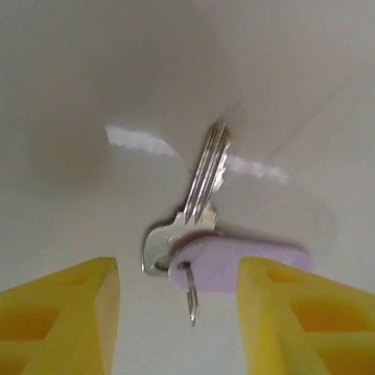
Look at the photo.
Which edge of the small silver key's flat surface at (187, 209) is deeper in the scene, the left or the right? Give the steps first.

Normal (right, down, forward): [0.19, 0.60, -0.78]
Result: Right.

